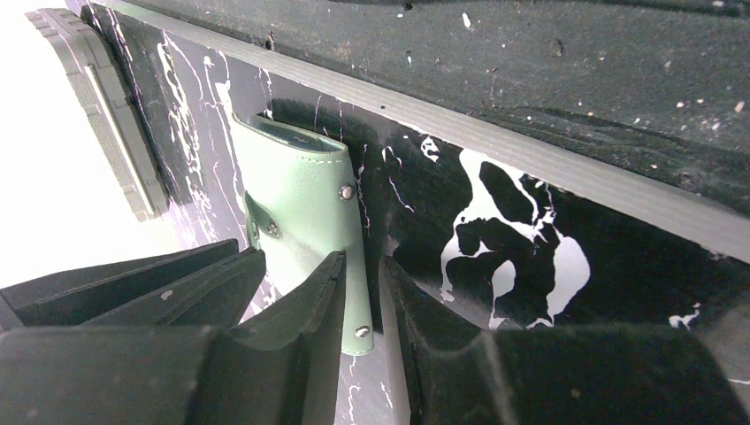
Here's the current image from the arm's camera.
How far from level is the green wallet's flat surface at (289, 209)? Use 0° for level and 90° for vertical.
5°
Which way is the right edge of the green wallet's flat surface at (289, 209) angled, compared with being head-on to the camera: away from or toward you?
toward me
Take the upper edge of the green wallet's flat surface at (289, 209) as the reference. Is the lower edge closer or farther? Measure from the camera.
farther
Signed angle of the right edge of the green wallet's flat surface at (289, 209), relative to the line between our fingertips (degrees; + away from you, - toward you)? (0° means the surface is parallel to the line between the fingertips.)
-42
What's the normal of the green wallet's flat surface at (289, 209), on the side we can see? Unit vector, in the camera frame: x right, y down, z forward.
x=-0.66, y=0.46, z=-0.60
